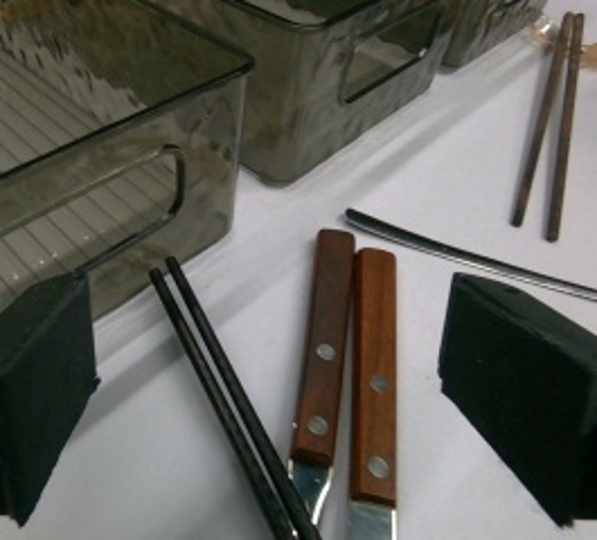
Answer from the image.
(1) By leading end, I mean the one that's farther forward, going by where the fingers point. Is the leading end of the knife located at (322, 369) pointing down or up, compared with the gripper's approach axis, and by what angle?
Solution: 34 degrees up
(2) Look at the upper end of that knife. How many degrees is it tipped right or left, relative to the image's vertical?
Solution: 6 degrees right
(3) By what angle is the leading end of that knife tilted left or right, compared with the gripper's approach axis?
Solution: 14 degrees right
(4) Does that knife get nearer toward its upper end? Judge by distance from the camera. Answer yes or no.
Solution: No
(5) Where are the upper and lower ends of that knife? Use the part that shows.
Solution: (335, 230) and (307, 521)
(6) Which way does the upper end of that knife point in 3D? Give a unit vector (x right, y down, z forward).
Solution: [0.11, -0.77, 0.63]
